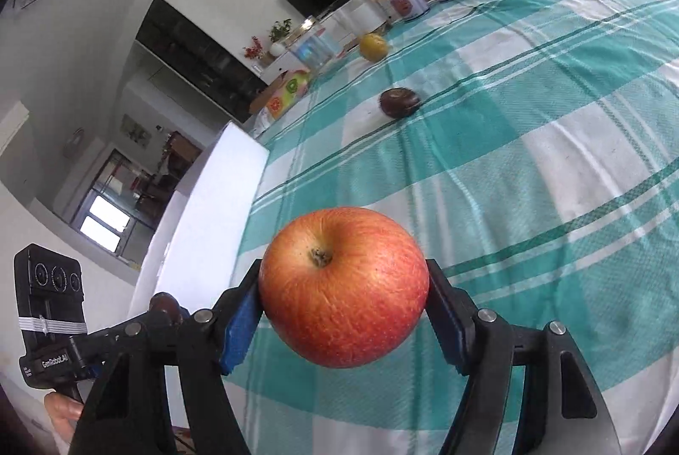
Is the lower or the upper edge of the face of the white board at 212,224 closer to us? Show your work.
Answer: Normal (right, down, forward): (0.76, -0.28, -0.59)
Result: Lower.
